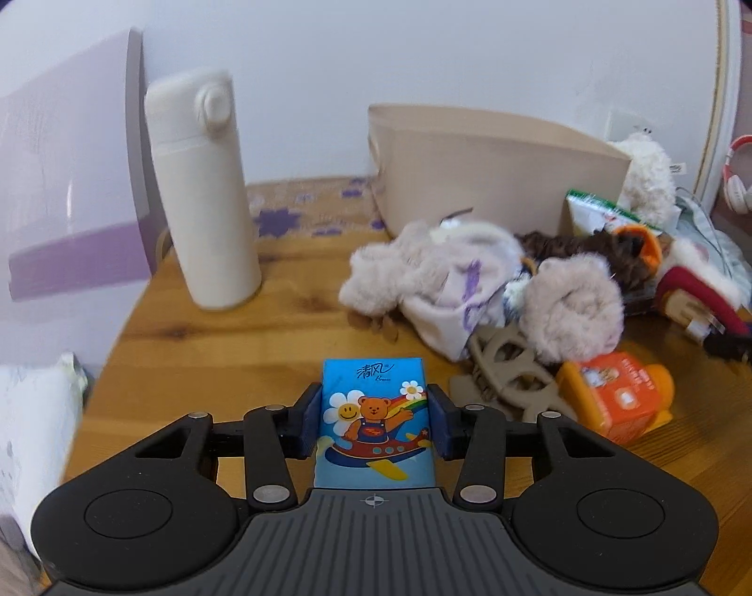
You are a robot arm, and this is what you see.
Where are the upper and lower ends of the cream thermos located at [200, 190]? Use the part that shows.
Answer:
[180, 73] and [233, 307]
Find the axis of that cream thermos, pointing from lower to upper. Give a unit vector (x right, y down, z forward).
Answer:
[0.02, -0.75, -0.66]
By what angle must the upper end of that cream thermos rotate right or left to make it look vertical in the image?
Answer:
Turn it right by 13 degrees.
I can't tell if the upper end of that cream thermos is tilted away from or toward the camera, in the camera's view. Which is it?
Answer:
Toward.
